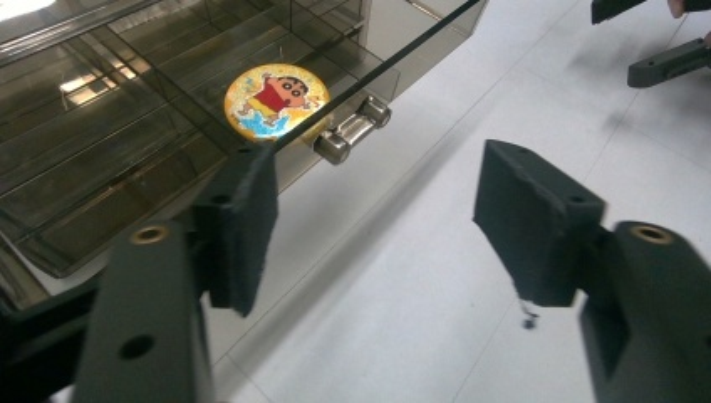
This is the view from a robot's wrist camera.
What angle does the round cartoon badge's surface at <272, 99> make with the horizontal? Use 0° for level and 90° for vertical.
3°

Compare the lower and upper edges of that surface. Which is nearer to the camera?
the lower edge

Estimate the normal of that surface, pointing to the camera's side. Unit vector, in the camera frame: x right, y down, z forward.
(0.09, -0.49, -0.87)

